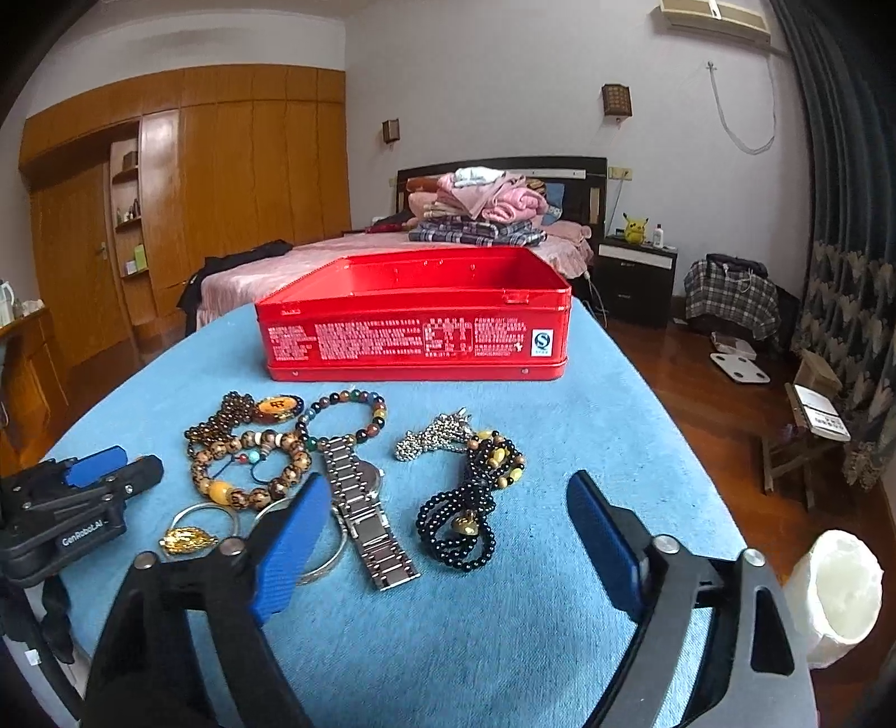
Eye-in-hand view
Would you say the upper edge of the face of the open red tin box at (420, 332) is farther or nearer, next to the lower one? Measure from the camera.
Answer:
nearer
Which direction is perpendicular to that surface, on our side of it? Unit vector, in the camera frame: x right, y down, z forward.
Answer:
[-0.07, 0.44, -0.90]
